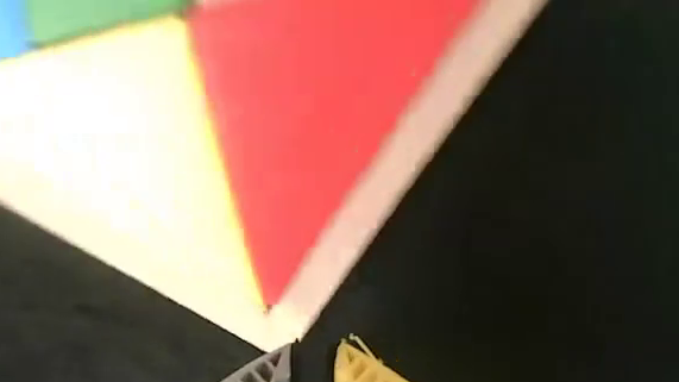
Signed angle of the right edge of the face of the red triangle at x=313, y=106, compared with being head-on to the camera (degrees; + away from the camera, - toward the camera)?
-3
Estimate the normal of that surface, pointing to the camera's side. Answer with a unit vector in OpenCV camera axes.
(-0.01, 0.21, -0.98)
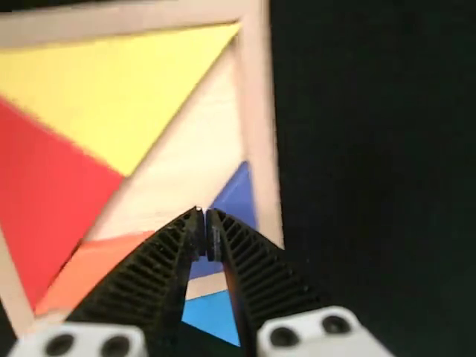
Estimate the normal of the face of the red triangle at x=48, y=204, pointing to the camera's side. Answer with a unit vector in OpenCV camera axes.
(0.19, 0.26, -0.95)
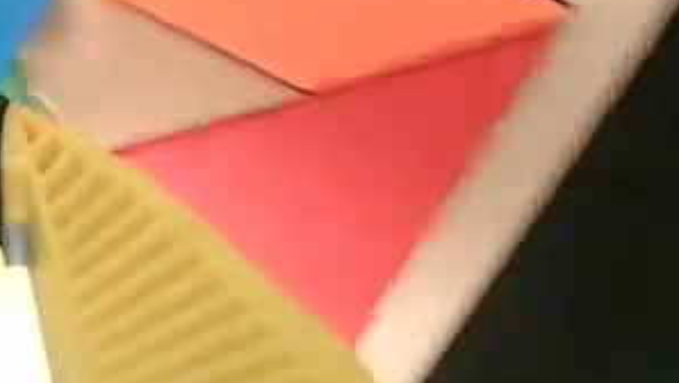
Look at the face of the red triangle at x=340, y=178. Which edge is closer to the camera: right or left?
The left edge.
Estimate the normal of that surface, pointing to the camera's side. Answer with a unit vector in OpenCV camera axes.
(0.15, 0.43, -0.89)
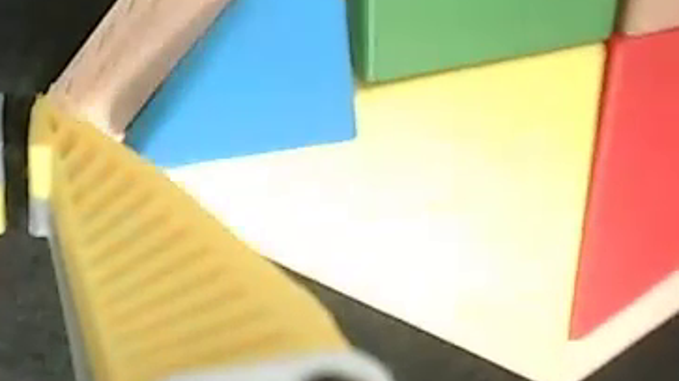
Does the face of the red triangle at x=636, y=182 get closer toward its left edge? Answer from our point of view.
Yes.
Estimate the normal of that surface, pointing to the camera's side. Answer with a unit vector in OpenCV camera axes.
(0.27, 0.69, -0.67)
